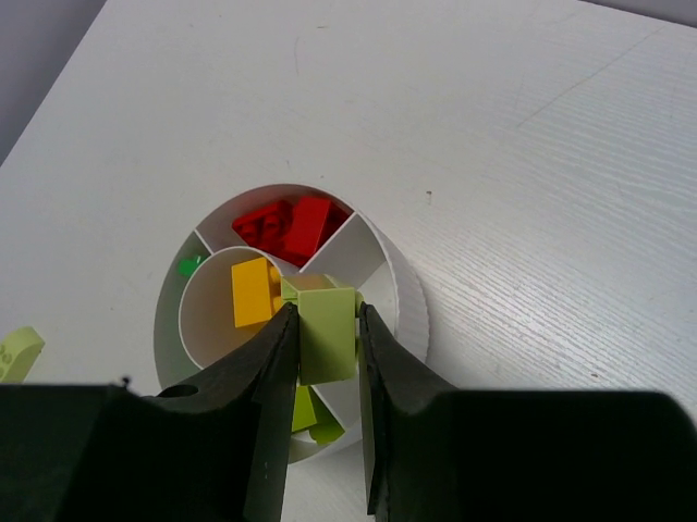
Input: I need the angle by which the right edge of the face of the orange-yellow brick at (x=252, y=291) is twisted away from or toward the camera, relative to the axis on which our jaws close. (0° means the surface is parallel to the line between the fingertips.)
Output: Toward by 18°
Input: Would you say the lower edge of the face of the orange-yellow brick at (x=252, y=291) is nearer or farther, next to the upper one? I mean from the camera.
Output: Nearer
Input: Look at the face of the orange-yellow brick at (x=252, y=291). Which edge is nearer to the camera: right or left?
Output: Right
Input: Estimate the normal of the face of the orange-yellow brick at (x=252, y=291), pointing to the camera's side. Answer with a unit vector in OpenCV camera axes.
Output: x=-0.31, y=-0.30, z=-0.90
